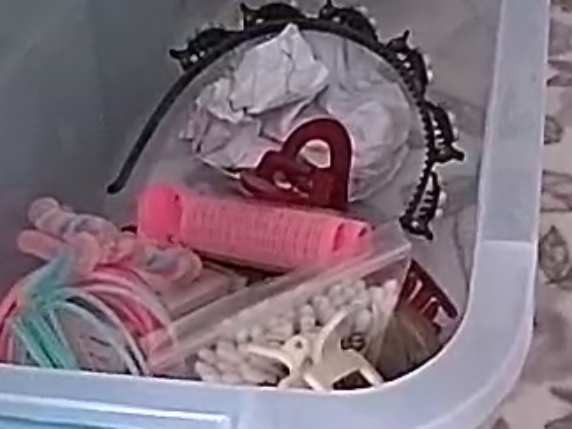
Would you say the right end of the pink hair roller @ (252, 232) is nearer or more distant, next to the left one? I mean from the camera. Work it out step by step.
Ends: right (369, 251); left (136, 212)
Axis, left to right (right, down, forward): (0.73, 0.11, -0.67)
Result: Nearer
